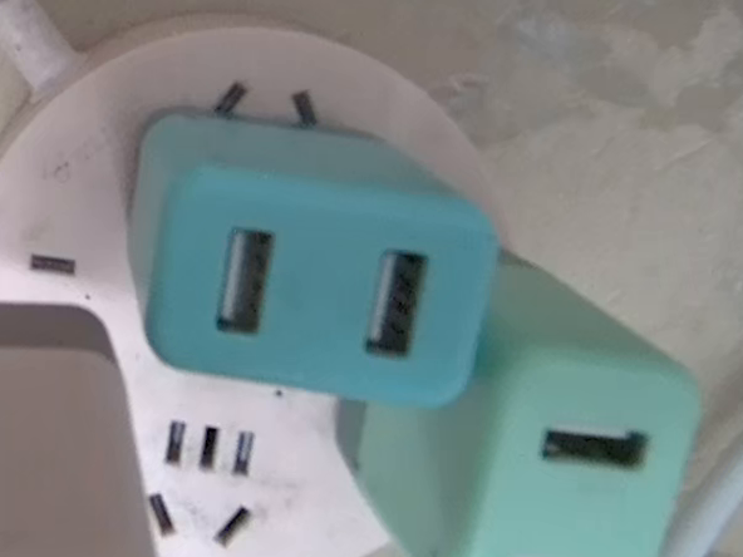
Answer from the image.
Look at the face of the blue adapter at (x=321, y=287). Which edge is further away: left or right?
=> The right edge.
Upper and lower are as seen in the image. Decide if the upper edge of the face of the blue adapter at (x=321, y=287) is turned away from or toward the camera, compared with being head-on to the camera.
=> Toward the camera.
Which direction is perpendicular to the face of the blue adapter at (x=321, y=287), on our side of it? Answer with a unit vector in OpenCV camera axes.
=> x=0.29, y=0.31, z=-0.90
